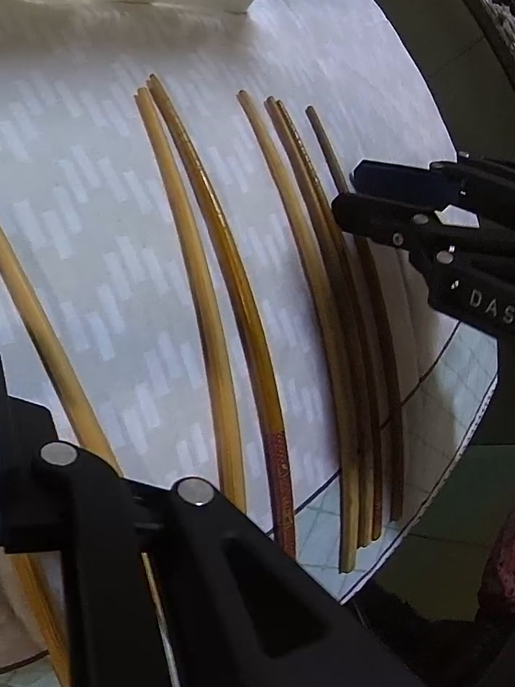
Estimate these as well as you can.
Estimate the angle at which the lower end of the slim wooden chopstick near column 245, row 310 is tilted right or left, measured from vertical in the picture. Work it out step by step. Ends: lower column 285, row 557; upper column 150, row 76
Result: 16° right.
